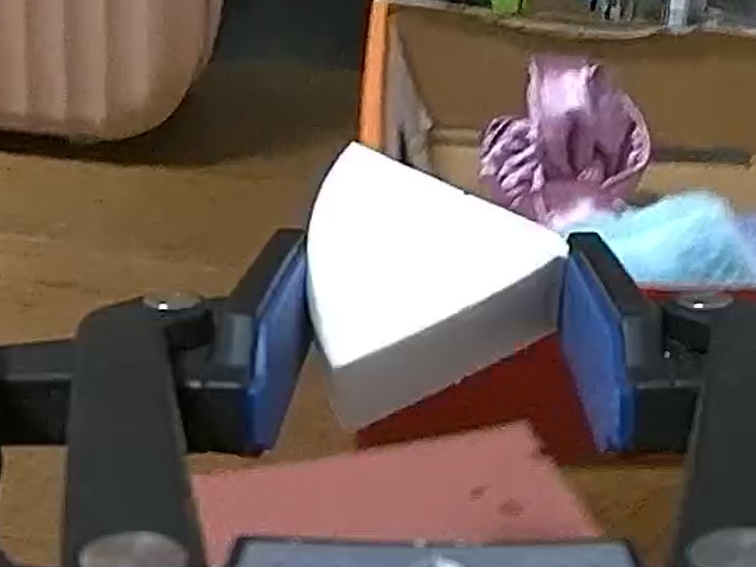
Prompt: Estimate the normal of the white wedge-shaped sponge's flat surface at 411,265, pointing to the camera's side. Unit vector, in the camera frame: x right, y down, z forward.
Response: (-0.16, -0.72, -0.68)

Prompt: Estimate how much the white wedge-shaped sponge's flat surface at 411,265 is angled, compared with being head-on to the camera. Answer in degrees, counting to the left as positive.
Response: 12

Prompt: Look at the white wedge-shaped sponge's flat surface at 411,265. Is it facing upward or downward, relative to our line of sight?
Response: Upward

